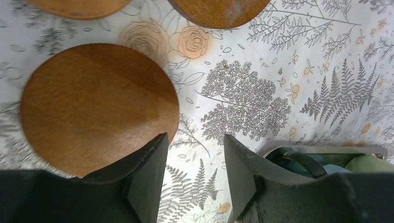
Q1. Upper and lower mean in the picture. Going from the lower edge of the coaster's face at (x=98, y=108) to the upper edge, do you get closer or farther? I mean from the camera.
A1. Closer.

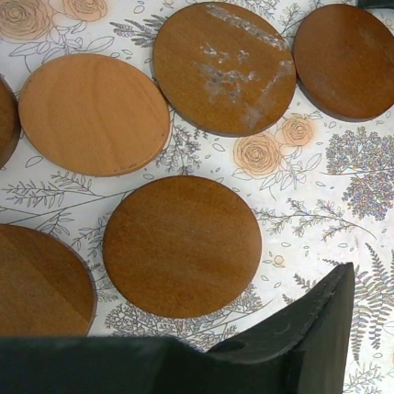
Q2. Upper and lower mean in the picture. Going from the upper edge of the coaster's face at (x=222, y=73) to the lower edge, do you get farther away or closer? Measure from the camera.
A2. Closer.

